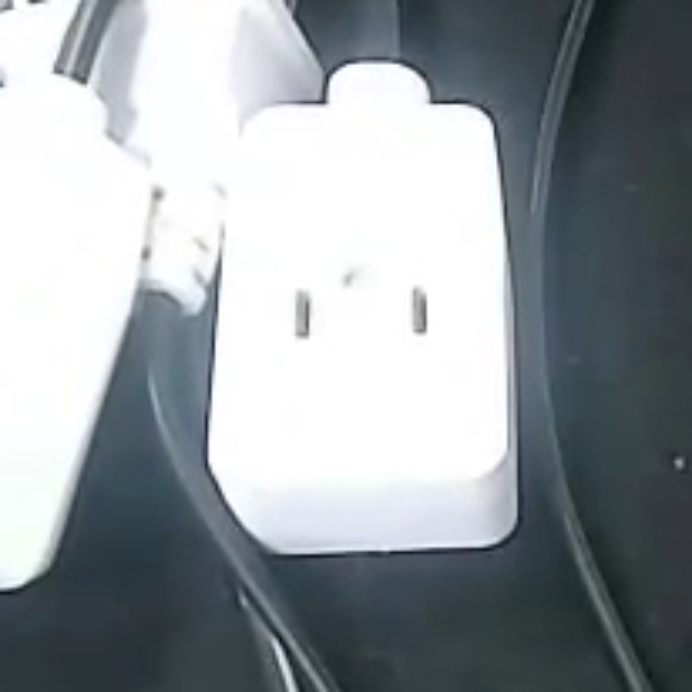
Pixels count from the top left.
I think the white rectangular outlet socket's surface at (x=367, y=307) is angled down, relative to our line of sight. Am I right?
no
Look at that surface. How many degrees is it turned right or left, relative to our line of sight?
10 degrees left
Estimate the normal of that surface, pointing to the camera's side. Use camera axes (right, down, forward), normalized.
x=-0.16, y=-0.51, z=-0.84
